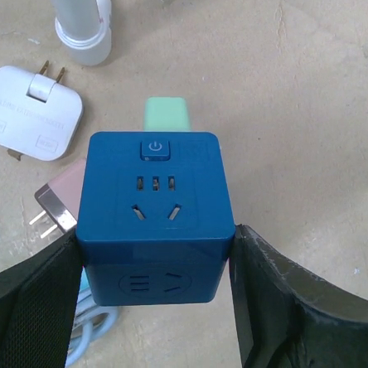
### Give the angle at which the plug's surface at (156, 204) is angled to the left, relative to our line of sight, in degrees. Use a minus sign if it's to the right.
-1

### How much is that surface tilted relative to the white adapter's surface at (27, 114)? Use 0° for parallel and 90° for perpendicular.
42 deg

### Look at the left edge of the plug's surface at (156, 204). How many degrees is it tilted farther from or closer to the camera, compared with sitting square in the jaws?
3 deg closer

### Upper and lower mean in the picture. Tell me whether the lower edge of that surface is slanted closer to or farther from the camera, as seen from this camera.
Closer

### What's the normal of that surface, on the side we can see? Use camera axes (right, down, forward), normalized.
[0.08, -0.62, -0.78]

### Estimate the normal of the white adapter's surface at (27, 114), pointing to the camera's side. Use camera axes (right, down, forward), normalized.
[0.22, 0.06, -0.97]

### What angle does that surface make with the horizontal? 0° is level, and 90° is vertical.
7 deg

